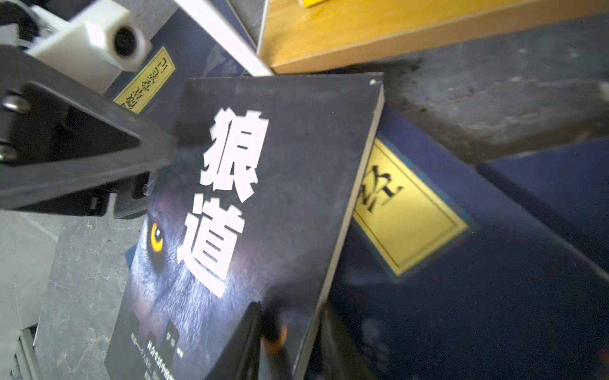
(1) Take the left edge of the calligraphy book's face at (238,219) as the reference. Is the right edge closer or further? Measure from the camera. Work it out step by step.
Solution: Normal (right, down, forward): (-0.46, -0.14, -0.88)
Result: Closer
